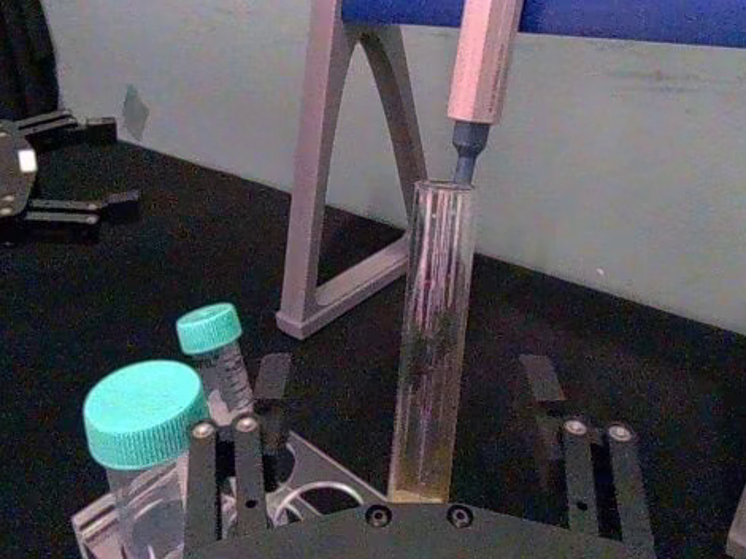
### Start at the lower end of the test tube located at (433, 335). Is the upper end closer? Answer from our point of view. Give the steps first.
Ends: upper (447, 183); lower (418, 504)
Axis, lower to upper (right, down, forward): [0.07, -0.95, -0.31]
Result: yes

